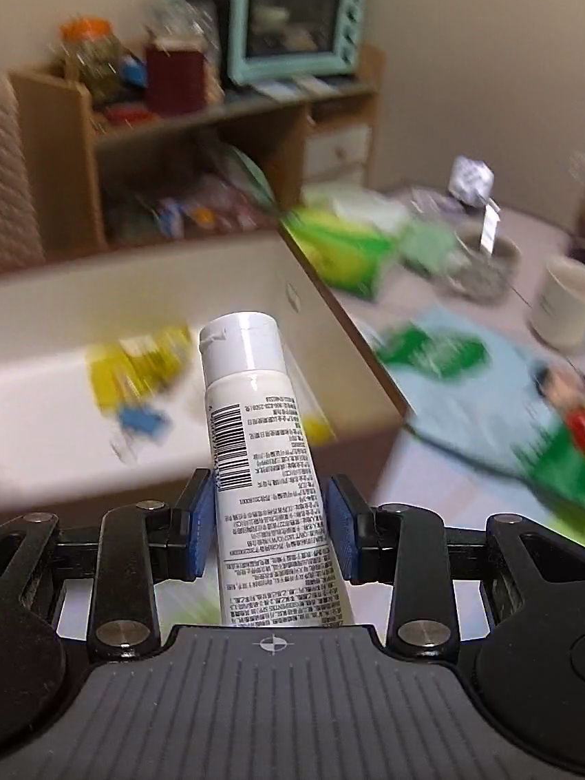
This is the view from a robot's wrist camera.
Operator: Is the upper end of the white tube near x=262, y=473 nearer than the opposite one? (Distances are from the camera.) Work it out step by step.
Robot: Ends: upper x=240, y=312; lower x=285, y=632
Axis, lower to upper (right, down, forward): (-0.16, -0.89, 0.43)
Result: No
